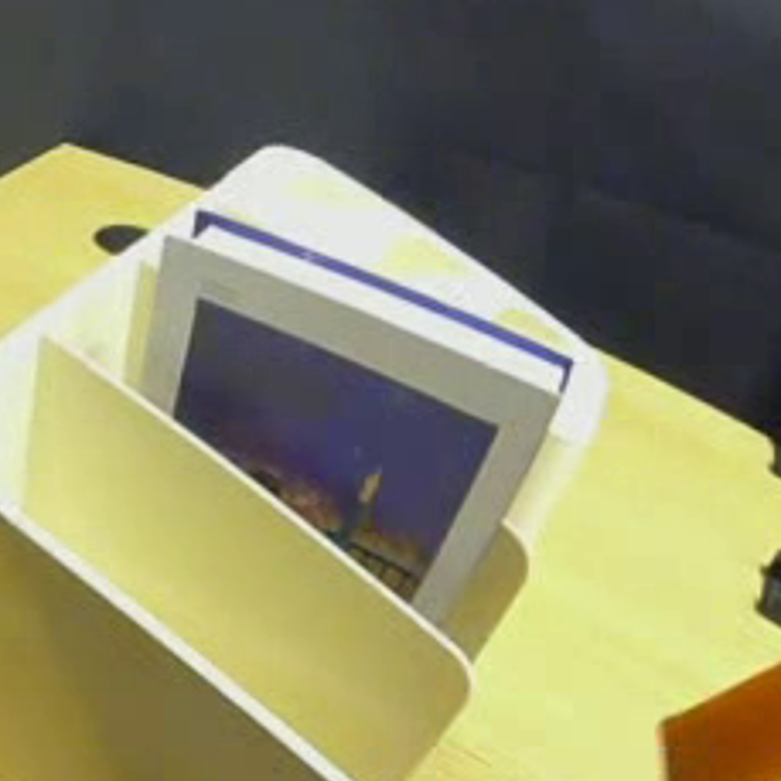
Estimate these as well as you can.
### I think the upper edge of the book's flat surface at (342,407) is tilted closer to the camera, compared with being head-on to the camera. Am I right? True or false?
true

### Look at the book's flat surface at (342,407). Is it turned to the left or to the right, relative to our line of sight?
left

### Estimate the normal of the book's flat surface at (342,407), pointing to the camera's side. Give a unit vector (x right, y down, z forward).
[-0.28, 0.38, -0.88]

